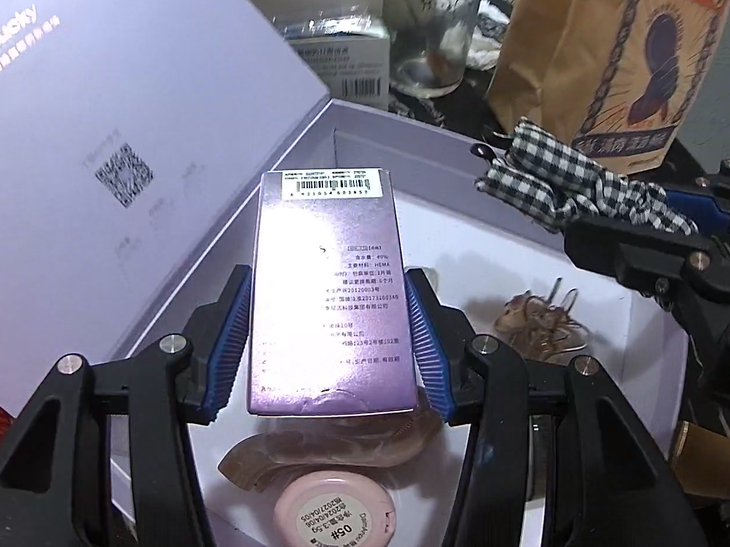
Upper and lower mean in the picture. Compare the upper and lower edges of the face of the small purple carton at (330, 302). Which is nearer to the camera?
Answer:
lower
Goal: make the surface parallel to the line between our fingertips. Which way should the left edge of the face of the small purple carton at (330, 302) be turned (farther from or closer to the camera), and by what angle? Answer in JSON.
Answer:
{"turn": "none", "degrees": 0}
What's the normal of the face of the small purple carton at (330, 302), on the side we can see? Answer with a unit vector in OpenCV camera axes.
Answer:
x=0.11, y=-0.38, z=-0.92
